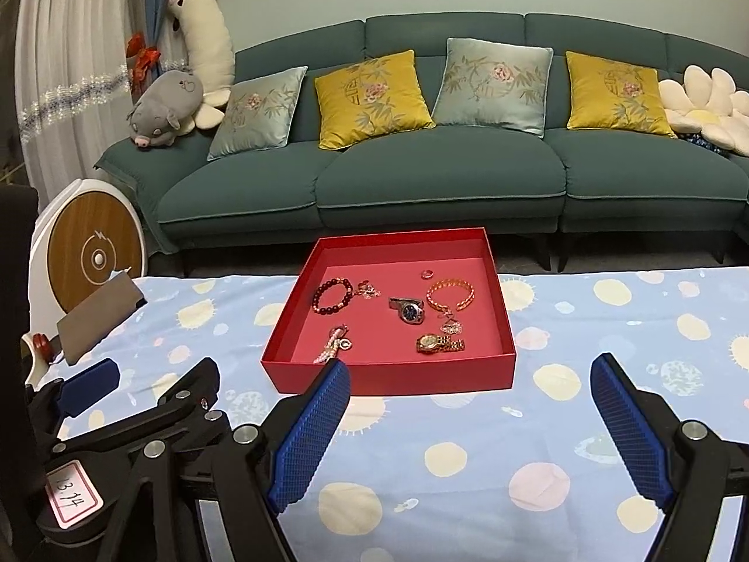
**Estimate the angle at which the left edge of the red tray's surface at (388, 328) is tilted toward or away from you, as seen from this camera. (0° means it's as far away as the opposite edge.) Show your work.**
Normal (right, down, forward): (-0.16, -0.80, -0.57)
Result: 13° away

